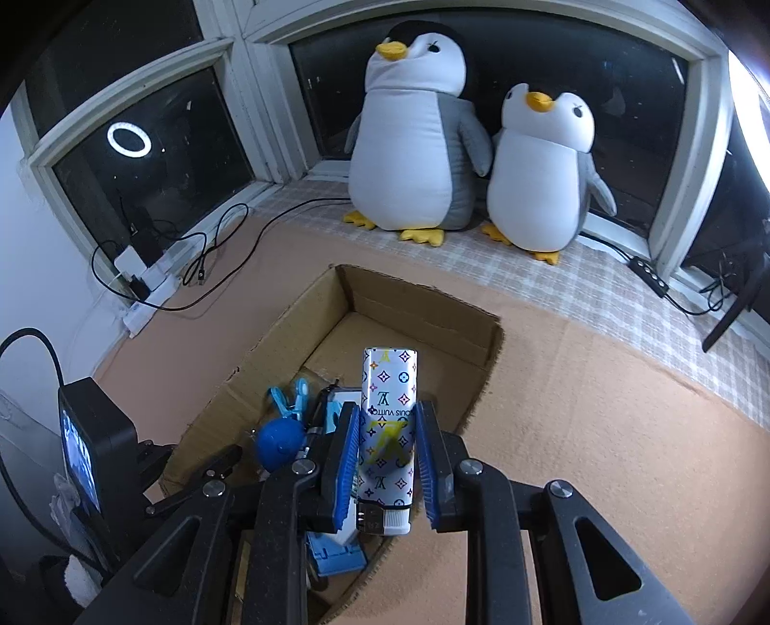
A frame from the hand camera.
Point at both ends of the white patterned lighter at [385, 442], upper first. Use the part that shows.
[389, 347] and [381, 535]
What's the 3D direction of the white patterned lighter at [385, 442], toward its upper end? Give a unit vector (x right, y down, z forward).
x=0.04, y=-0.95, z=0.32
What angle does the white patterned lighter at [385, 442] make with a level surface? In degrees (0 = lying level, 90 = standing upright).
20°
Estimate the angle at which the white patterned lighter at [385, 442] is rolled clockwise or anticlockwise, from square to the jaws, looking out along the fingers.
3° clockwise
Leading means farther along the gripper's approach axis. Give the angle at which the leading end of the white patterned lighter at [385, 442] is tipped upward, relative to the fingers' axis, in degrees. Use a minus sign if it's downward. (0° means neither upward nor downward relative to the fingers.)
60
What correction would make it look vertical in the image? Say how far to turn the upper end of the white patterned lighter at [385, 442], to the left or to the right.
turn it 2° left
